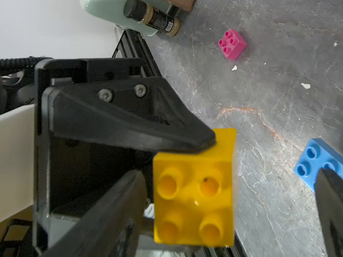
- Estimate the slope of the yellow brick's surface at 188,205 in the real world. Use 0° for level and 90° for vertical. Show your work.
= Normal (right, down, forward): [-0.35, 0.30, -0.89]
Up: [-0.83, -0.05, -0.55]
Result: 40 degrees
